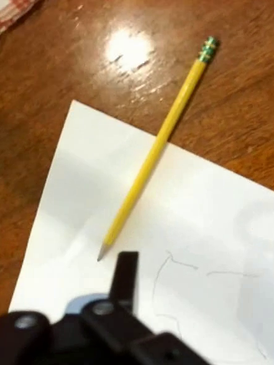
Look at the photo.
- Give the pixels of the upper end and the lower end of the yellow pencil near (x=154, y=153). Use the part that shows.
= (x=213, y=37) and (x=99, y=260)
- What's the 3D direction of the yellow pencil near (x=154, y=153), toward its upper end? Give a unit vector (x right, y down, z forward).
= (0.43, -0.84, -0.31)
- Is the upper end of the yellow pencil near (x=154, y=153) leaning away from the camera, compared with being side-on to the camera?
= No
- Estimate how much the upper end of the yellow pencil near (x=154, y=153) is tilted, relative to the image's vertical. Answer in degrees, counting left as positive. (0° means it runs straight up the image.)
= -27
